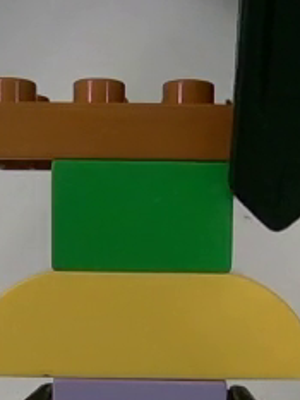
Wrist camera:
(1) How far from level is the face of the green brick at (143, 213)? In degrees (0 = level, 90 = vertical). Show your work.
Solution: Normal (right, down, forward): [-0.02, -0.10, -0.99]
Up: [-0.13, -0.45, -0.89]
Result: 22°
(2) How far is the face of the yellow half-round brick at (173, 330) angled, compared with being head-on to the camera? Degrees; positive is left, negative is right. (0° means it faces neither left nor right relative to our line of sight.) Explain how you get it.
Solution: Normal (right, down, forward): [0.01, -0.03, -1.00]
Result: -3
